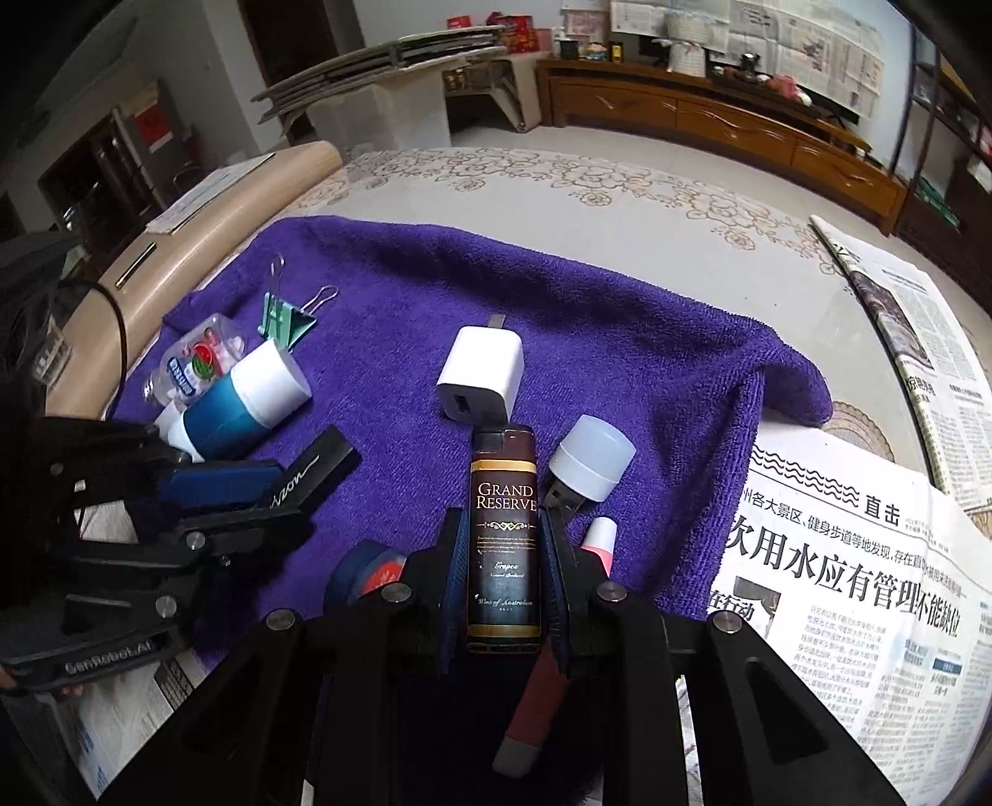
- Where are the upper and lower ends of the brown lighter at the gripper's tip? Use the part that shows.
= (503, 424) and (505, 652)
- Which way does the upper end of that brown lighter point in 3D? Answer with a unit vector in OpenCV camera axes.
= (0.00, -0.82, 0.57)
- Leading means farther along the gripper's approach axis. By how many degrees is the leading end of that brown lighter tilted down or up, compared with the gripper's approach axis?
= up by 43 deg
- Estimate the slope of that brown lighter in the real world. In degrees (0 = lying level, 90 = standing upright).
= 0 deg
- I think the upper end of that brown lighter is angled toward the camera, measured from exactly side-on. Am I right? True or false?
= false
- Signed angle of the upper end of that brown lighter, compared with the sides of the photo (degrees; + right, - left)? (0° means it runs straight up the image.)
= 0
